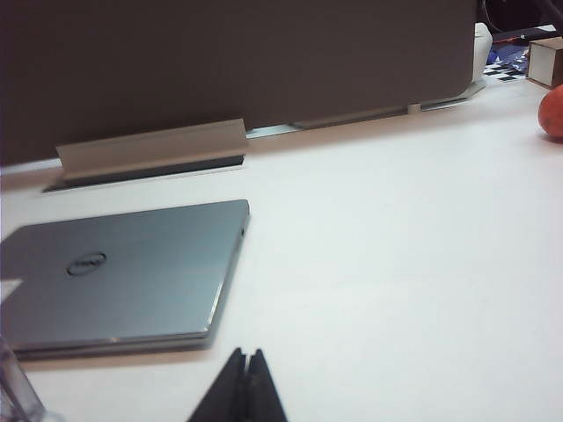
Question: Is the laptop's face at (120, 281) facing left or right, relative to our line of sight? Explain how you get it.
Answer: Normal (right, down, forward): x=-0.16, y=-0.86, z=-0.48
Result: Left.

